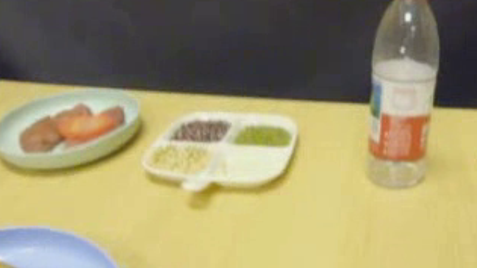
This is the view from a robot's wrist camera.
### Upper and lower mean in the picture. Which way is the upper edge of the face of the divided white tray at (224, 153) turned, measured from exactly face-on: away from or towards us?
Away.

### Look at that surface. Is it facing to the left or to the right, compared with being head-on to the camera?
Left.

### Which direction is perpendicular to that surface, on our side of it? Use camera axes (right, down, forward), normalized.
[-0.10, -0.88, -0.47]

